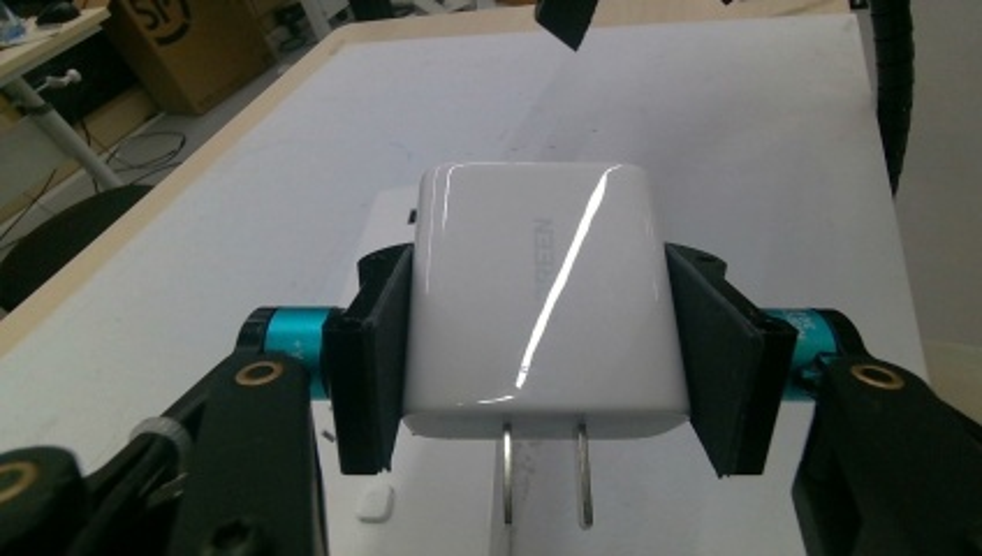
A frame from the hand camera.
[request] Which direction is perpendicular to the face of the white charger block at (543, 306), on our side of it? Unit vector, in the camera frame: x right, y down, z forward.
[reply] x=-0.02, y=-0.45, z=-0.89
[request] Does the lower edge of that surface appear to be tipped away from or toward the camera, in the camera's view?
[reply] Toward.
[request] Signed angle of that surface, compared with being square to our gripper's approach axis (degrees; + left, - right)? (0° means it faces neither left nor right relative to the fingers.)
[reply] 1
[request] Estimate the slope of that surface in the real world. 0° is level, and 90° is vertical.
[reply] 21 degrees.
